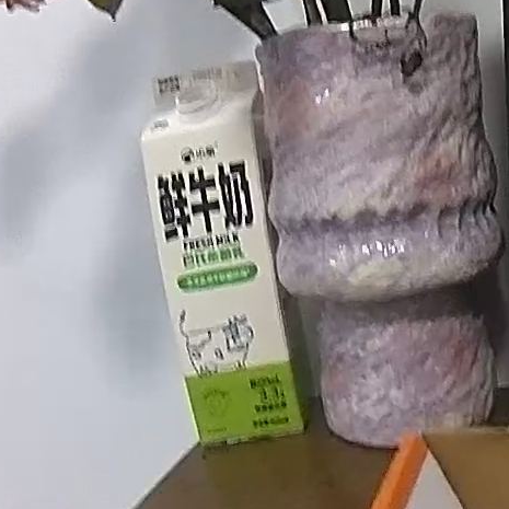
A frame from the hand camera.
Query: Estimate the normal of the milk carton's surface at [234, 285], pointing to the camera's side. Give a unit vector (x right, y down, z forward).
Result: (-0.20, 0.19, -0.96)
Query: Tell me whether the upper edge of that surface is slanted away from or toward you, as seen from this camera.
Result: toward
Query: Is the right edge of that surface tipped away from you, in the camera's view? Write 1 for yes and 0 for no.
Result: 0
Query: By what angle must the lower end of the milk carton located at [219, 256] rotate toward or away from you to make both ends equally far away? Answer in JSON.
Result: {"turn": "toward", "degrees": 9}
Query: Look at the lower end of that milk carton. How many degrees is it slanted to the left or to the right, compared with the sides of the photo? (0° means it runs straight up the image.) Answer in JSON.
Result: {"direction": "right", "degrees": 9}
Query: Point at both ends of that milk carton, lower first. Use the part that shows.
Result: [256, 442] and [195, 68]
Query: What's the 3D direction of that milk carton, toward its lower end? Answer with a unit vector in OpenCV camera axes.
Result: (0.17, 0.97, 0.15)
